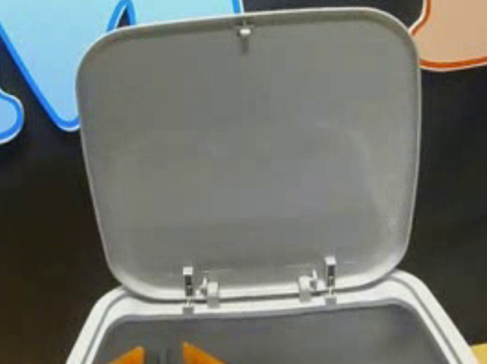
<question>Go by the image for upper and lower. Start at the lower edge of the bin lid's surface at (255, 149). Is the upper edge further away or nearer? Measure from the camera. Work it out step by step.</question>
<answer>Normal (right, down, forward): x=0.01, y=0.42, z=-0.91
Result: nearer</answer>
